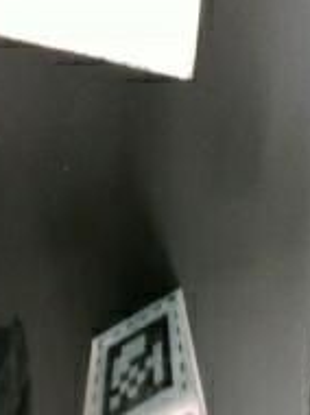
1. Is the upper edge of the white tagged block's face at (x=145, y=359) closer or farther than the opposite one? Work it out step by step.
Normal (right, down, forward): [-0.33, -0.88, -0.33]
Result: farther
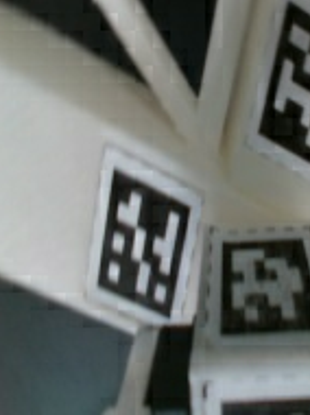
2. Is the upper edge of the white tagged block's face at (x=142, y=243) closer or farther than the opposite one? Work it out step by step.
Normal (right, down, forward): [-0.14, 0.38, -0.91]
Result: closer
